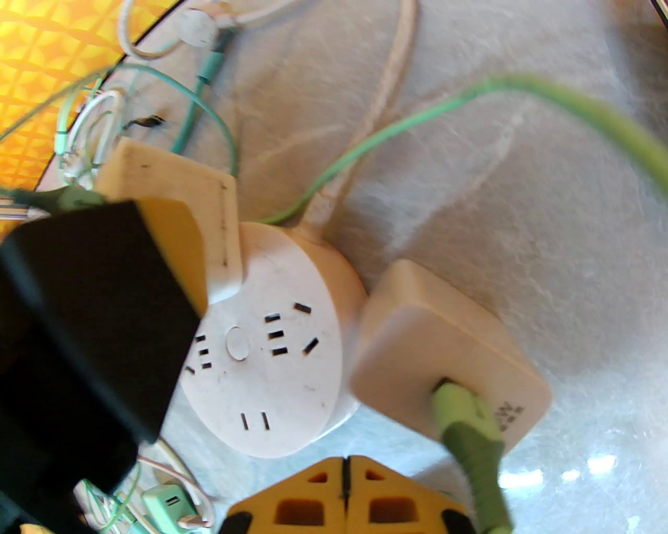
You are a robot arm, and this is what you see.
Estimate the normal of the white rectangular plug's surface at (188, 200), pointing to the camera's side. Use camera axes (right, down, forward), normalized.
x=0.78, y=-0.20, z=-0.60
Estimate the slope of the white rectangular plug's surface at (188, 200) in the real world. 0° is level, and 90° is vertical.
80 deg
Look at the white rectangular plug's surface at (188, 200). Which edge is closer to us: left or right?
the left edge
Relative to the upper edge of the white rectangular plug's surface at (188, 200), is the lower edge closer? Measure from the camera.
yes
